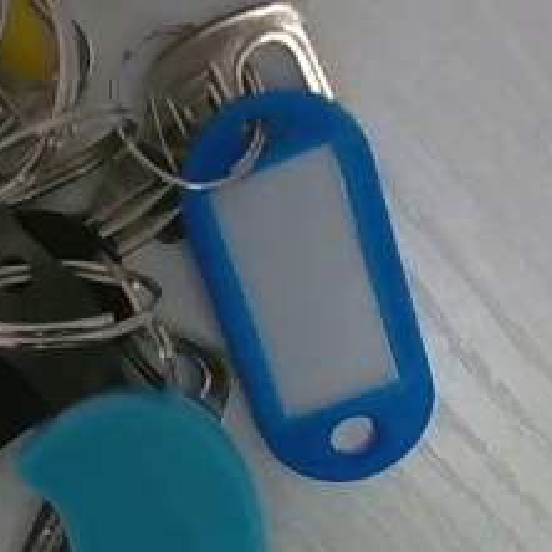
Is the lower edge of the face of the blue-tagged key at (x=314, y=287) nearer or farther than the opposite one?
Farther

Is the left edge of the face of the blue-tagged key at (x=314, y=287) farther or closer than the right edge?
Closer

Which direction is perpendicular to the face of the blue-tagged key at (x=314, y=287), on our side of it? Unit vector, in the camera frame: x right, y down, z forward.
x=0.16, y=0.19, z=-0.97

